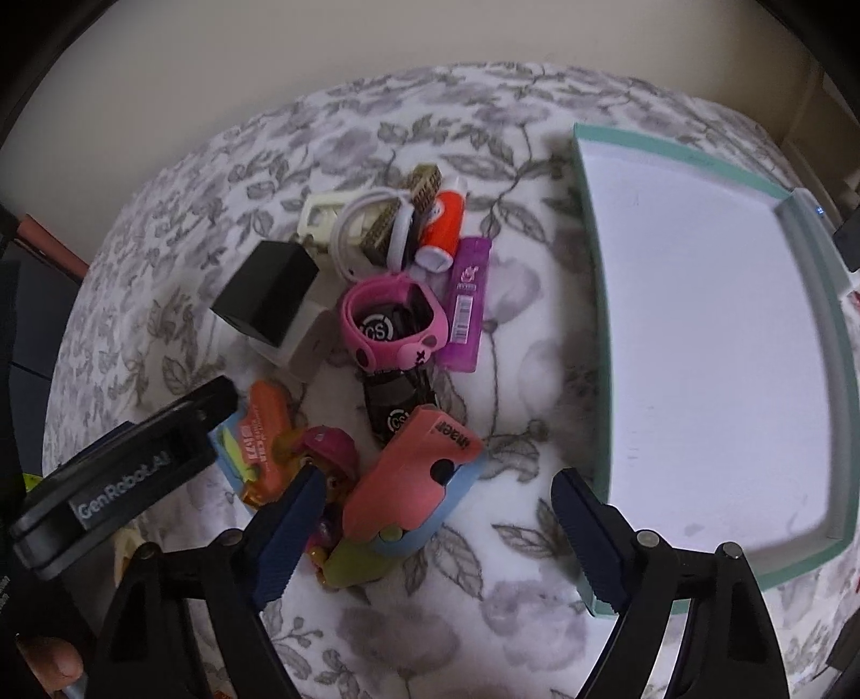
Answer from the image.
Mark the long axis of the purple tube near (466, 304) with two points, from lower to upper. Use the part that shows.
(459, 371) and (473, 236)

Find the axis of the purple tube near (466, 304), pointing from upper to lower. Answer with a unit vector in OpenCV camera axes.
(-0.13, 0.94, -0.33)

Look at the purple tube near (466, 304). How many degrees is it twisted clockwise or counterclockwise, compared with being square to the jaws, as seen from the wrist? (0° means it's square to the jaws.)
8° clockwise

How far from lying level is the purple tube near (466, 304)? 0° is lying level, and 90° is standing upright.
0°

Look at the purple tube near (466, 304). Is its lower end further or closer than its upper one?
closer

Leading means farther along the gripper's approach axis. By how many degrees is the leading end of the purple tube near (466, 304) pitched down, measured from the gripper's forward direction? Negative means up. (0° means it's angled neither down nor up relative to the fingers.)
-61

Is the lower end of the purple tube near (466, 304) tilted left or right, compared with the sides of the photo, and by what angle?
6° left

